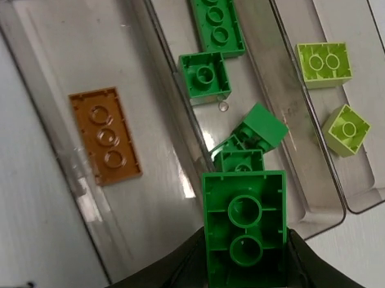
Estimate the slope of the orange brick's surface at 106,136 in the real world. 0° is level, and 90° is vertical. 7°.
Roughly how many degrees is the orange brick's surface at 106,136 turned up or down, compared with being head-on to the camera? Up by 10°.
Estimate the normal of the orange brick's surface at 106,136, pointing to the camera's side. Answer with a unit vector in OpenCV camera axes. [0.01, -0.15, -0.99]
